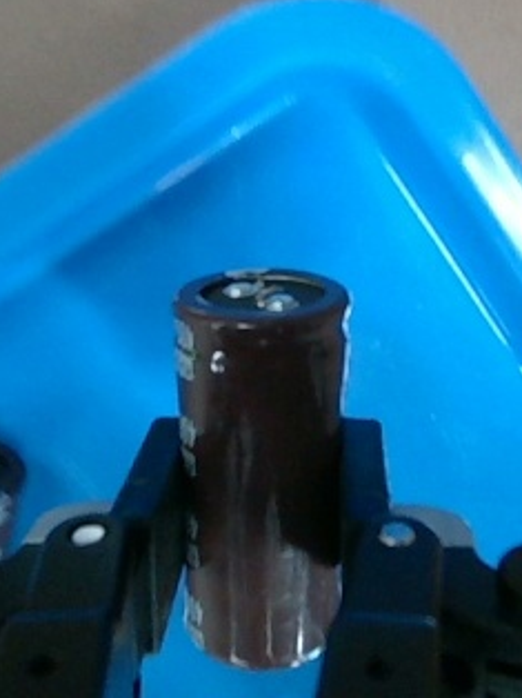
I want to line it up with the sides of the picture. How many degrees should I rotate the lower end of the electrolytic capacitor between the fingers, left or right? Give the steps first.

Ends: lower 270,667; upper 255,270
Result: Turn it 2° left.

